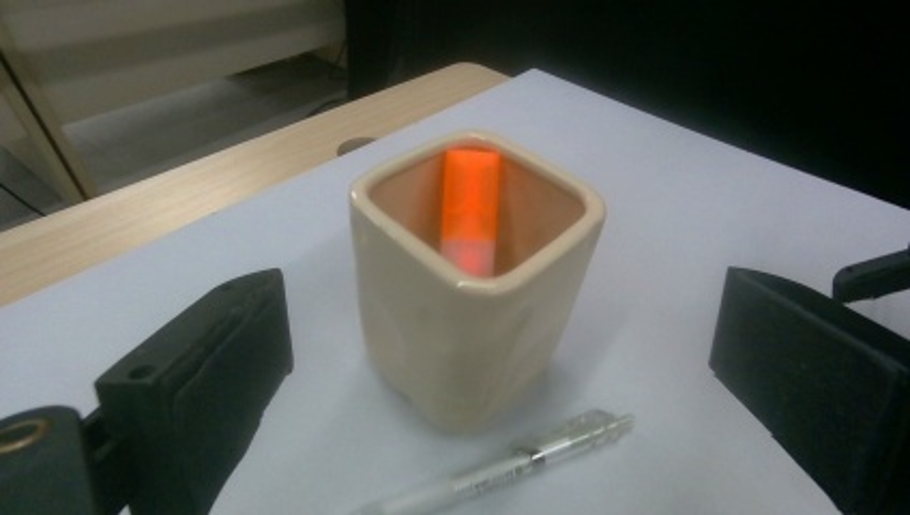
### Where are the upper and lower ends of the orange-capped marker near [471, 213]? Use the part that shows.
[474, 149] and [467, 275]

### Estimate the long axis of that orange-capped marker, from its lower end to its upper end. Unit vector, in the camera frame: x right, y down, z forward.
(0.05, -1.00, -0.05)

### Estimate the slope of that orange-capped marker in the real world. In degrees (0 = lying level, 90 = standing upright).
49°.

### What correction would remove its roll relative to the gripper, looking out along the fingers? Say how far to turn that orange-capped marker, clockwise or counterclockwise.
Turn it counterclockwise by 3°.

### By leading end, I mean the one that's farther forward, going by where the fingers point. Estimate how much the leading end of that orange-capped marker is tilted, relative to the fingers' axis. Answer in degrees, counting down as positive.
-75

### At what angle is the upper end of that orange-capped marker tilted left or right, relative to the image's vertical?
Right by 3°.

